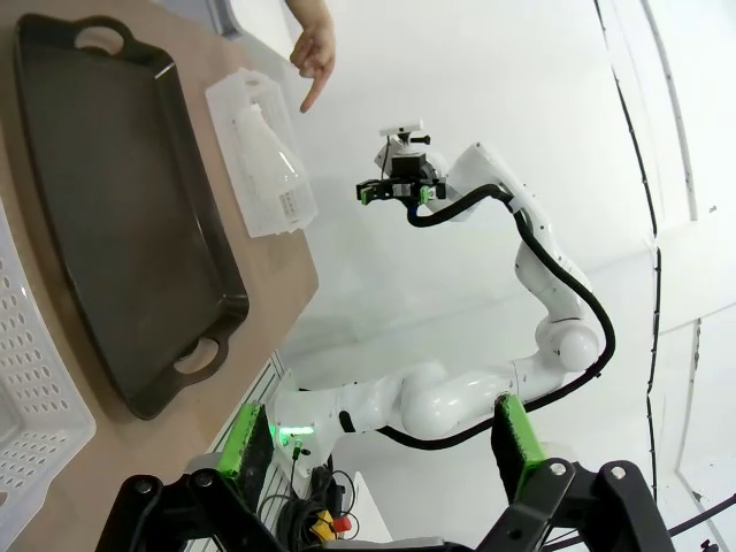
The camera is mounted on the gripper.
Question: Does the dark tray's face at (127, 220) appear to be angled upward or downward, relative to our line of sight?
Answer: Up.

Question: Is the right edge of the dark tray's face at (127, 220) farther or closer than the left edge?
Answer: Farther.

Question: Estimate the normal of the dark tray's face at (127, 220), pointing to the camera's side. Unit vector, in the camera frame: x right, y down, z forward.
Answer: [0.95, -0.25, -0.18]

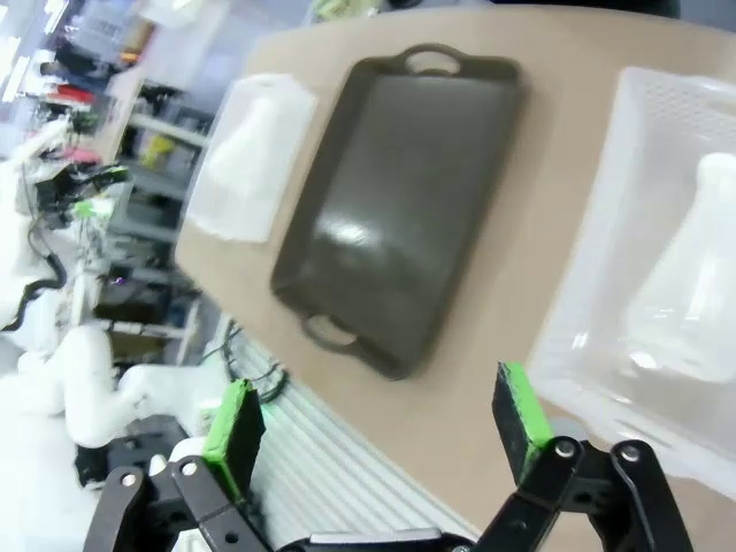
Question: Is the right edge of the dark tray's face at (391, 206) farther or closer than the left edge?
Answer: Closer.

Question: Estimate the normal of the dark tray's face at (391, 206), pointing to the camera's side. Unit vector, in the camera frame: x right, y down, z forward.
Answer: [-0.65, -0.15, -0.75]

